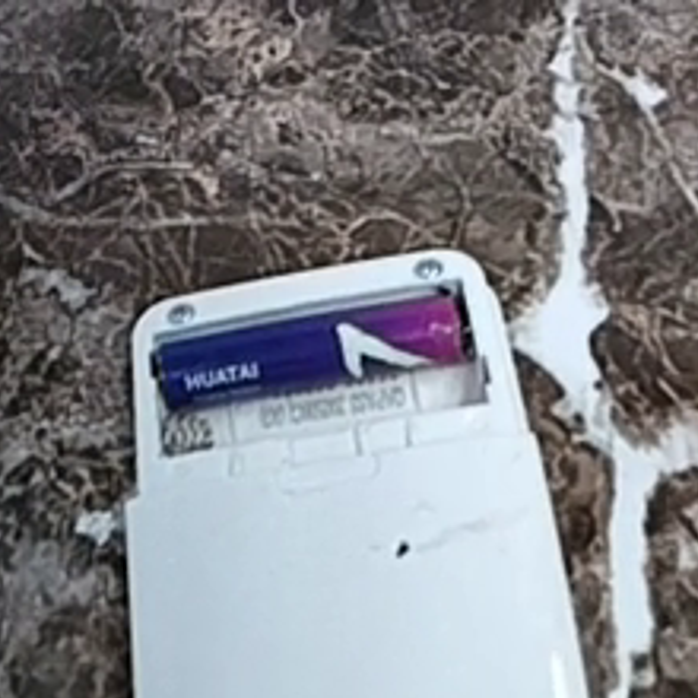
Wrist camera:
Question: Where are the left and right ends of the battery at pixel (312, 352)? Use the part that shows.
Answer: (159, 380) and (466, 329)

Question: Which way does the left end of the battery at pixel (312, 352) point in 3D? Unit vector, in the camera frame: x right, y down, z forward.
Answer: (-0.99, 0.17, 0.03)

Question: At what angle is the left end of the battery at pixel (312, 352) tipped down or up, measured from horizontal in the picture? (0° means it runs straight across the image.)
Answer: Down by 10°.

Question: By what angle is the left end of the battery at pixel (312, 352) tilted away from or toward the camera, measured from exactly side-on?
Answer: Away from the camera by 3°.

